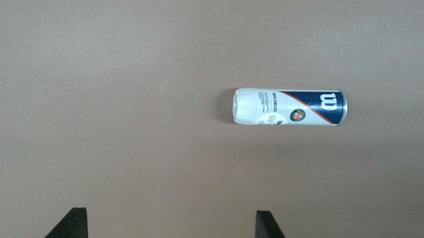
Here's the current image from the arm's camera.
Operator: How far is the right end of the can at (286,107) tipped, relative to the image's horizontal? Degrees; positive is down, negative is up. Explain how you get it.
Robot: Ends: right (346,109); left (232,106)
Result: 1
